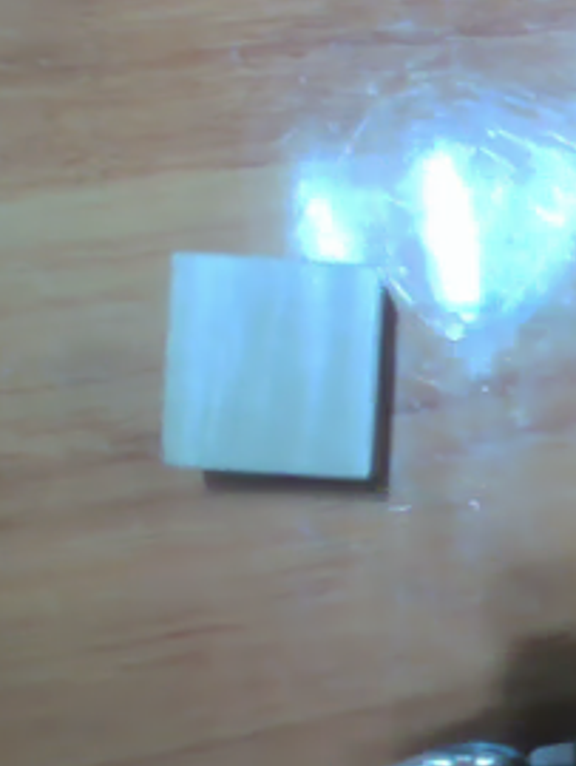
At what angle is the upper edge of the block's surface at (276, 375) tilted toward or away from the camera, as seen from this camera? Away by 2°.
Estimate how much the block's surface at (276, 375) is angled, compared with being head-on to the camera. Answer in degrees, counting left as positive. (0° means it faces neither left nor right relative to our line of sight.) 9
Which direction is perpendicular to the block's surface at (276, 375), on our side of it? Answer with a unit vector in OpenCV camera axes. (-0.14, -0.04, -0.99)
